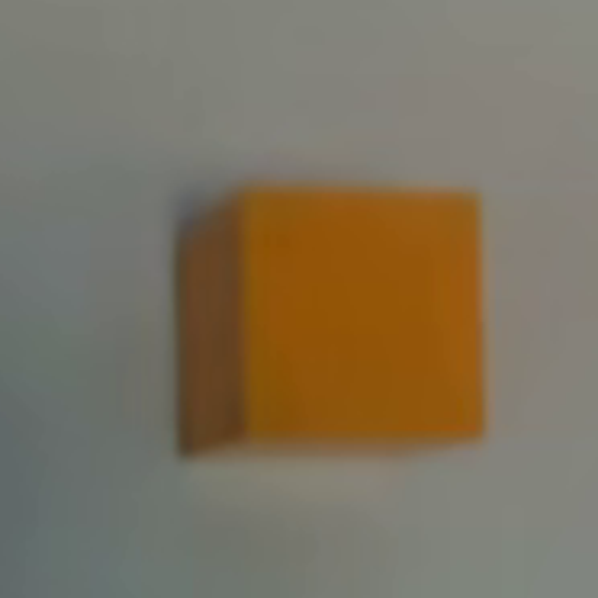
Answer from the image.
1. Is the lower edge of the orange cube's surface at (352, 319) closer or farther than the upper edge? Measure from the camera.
closer
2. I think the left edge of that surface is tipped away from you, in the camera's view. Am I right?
no
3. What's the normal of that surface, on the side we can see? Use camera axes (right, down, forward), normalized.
(0.30, -0.25, -0.92)
